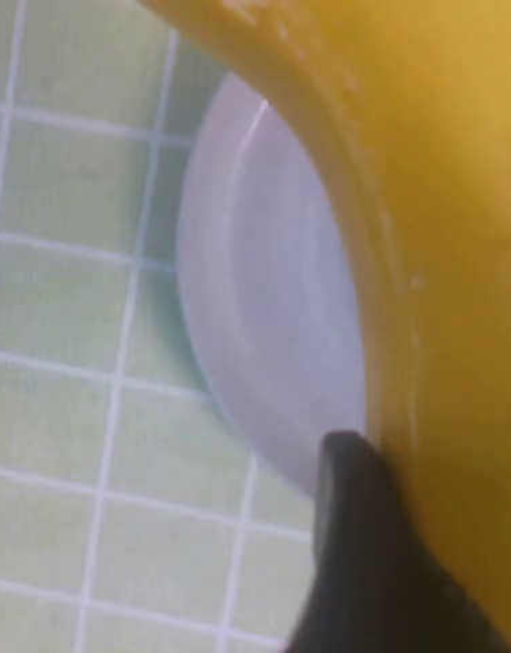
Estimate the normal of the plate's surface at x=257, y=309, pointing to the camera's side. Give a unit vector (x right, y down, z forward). x=0.41, y=0.04, z=-0.91
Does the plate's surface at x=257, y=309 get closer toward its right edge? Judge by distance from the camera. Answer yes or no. No.
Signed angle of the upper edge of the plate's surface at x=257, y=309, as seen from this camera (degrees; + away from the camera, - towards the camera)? -1
